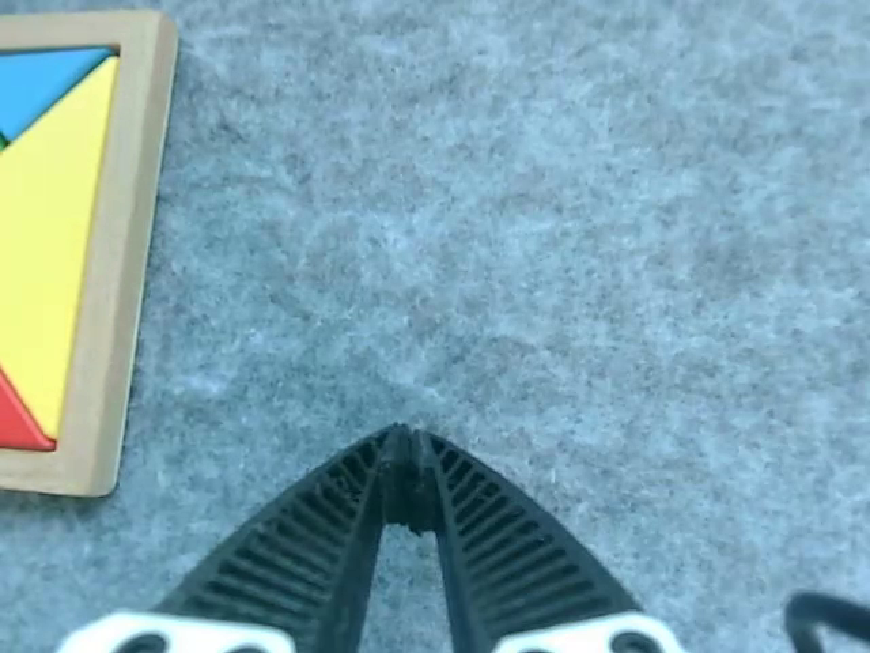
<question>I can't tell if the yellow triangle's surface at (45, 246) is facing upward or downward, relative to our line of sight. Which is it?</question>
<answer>Up</answer>
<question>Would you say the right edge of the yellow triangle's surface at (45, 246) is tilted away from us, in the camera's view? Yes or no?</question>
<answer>No</answer>
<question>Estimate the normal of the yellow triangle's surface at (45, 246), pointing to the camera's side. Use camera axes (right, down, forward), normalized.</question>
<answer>(-0.12, -0.15, -0.98)</answer>
